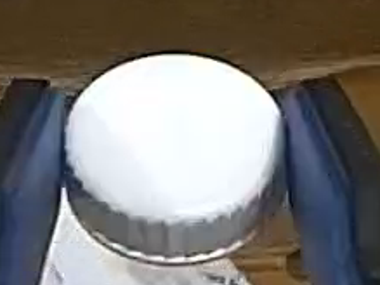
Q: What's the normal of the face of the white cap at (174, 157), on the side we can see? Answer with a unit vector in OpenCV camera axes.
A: [-0.04, -0.53, -0.85]
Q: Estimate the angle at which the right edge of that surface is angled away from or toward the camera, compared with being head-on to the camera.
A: Toward the camera by 3°.
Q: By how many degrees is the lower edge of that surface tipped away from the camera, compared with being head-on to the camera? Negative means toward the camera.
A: -32
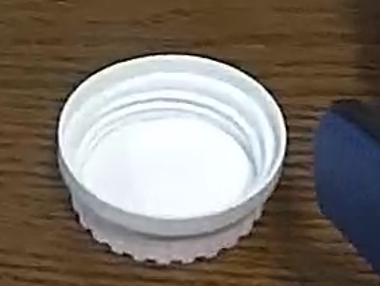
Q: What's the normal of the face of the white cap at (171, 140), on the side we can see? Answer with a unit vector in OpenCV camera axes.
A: [0.03, -0.65, -0.76]
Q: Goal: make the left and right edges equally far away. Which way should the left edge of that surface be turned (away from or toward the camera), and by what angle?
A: Turn it away from the camera by 1°.
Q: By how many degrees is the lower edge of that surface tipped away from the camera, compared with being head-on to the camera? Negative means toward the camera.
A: -41
